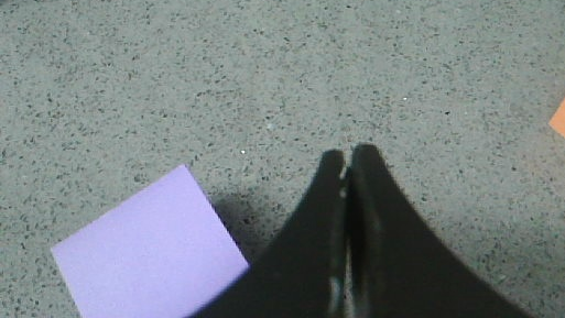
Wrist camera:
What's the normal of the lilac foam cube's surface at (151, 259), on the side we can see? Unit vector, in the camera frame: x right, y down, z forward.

(-0.07, -0.36, -0.93)

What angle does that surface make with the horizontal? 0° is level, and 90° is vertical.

1 degree.

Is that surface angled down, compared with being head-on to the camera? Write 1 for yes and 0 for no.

0

